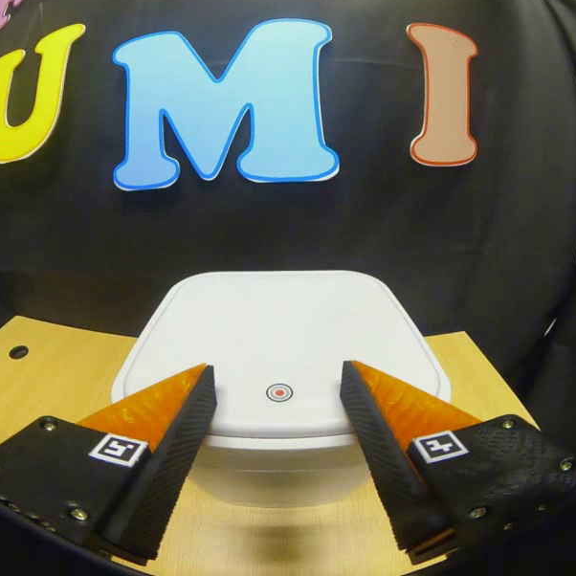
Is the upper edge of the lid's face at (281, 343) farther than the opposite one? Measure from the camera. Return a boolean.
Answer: True
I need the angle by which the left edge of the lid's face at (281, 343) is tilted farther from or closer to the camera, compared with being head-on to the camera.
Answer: 0°
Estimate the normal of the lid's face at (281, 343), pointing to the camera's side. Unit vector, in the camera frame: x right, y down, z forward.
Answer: x=0.01, y=-0.87, z=-0.50
